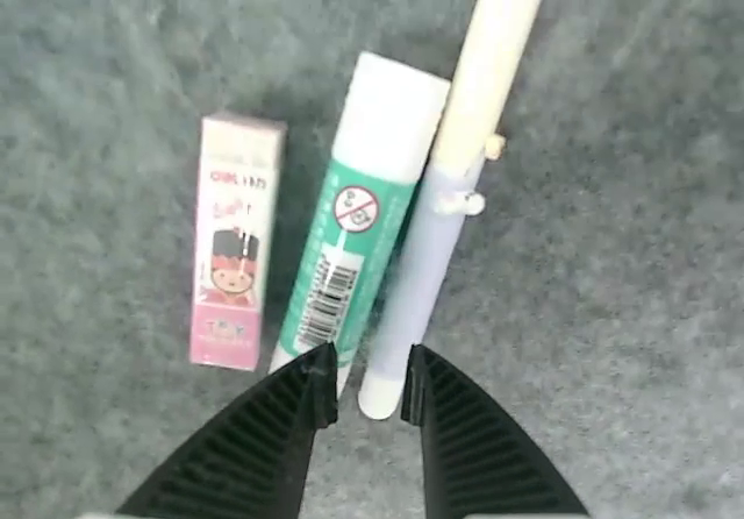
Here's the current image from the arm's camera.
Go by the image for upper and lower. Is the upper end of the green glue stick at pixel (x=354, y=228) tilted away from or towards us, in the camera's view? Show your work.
Ends: upper (x=410, y=66); lower (x=300, y=381)
Axis, lower to upper (right, down, forward): [0.32, -0.86, -0.40]
Result: towards
